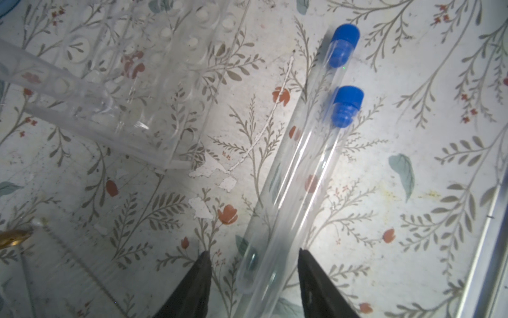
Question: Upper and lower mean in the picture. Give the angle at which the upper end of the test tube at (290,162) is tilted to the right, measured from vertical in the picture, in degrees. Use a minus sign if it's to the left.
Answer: 24

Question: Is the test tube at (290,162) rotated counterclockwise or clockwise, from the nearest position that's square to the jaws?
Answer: CW

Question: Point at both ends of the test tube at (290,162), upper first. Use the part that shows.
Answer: (350,24) and (235,288)

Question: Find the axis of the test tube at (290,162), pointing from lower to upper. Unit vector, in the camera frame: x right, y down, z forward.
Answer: (0.43, -0.90, 0.03)

